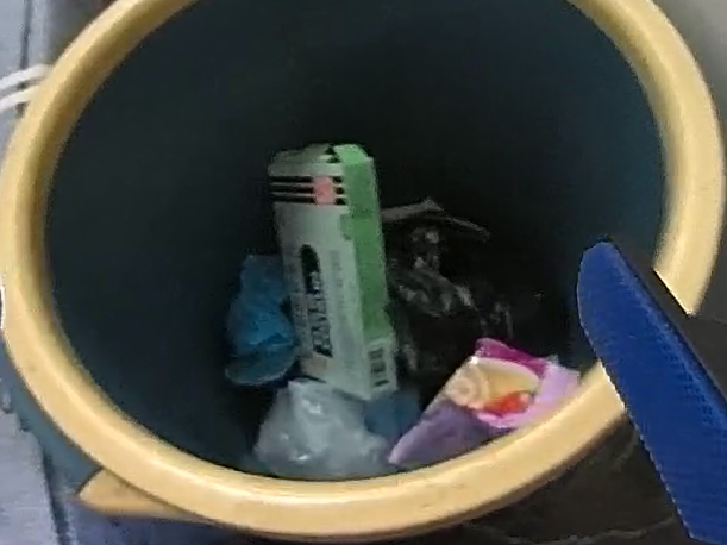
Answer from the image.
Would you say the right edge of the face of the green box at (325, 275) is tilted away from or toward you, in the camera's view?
toward

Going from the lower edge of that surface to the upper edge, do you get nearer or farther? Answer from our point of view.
nearer

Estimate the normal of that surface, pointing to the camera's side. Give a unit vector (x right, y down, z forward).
x=-0.76, y=0.22, z=-0.61

